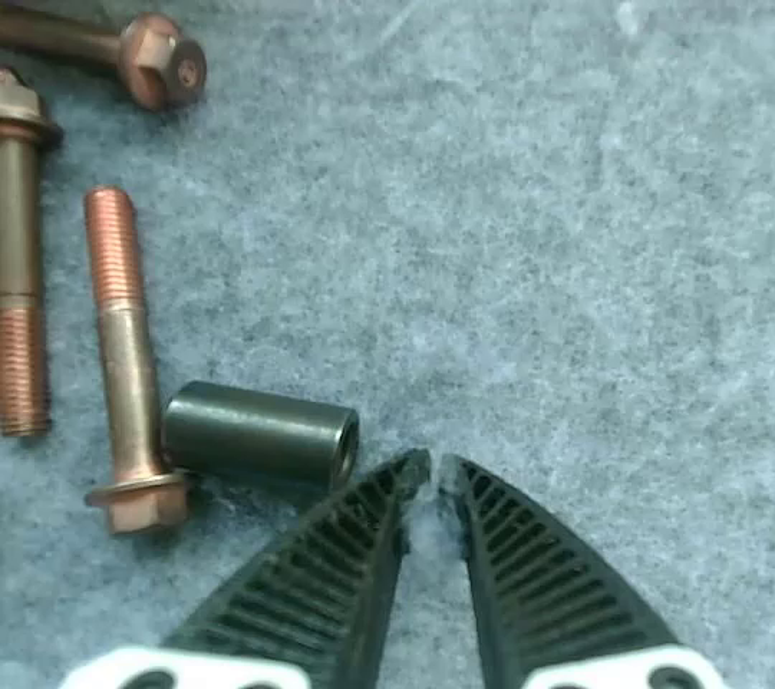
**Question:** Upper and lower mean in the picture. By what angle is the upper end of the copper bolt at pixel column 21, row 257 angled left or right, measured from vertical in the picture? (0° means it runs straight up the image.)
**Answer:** 0 deg

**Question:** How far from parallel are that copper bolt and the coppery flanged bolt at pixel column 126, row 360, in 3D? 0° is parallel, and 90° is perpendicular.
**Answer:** 14 deg

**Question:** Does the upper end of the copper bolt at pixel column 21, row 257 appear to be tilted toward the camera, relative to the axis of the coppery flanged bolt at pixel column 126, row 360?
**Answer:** Yes

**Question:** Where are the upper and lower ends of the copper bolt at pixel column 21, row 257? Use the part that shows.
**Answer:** column 23, row 70 and column 22, row 436

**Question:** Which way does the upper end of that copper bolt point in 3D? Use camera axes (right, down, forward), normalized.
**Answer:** [-0.04, -1.00, 0.07]

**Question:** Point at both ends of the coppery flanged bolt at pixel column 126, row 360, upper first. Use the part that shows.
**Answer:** column 108, row 187 and column 144, row 531

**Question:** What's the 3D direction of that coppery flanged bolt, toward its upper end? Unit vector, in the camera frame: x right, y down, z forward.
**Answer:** [-0.19, -0.95, 0.26]

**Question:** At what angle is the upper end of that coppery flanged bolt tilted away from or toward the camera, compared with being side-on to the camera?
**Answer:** Away by 18 deg

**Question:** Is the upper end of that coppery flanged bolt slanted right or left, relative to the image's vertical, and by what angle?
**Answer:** Left by 6 deg

